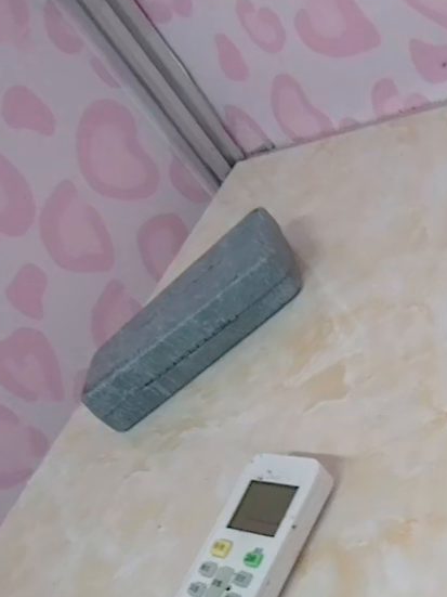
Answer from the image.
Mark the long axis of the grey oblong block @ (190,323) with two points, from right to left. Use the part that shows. (288,240) and (90,409)
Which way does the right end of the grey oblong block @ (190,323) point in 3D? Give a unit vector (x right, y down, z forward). (0.76, -0.61, -0.23)
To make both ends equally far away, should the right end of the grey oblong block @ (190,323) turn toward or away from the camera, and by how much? turn it 17 degrees away from the camera
